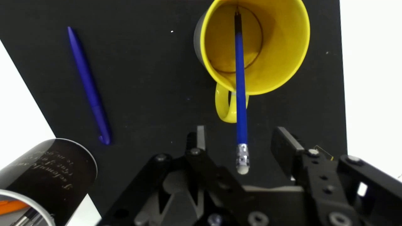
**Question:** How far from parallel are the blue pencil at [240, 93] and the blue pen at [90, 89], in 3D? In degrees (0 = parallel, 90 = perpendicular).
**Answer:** 52°.

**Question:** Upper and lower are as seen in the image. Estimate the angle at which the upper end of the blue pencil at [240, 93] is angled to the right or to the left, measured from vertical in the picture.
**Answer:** Left by 2°.

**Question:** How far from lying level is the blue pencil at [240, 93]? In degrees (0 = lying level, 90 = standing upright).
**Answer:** 49°.

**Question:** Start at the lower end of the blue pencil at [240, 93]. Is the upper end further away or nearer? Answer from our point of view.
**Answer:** Further away.

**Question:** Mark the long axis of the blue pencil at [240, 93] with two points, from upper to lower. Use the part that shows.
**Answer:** [238, 8] and [243, 174]

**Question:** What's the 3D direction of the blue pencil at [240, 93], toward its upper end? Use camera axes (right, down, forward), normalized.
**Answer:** [0.07, -0.86, 0.51]

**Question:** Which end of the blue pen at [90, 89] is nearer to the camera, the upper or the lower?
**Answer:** Upper.

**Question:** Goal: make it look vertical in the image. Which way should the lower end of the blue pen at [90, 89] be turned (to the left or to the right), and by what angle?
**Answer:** Turn it left by 19°.

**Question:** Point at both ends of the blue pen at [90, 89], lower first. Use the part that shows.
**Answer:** [109, 144] and [69, 26]

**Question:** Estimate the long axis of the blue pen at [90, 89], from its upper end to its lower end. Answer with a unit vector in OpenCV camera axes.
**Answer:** [0.15, 0.93, 0.34]

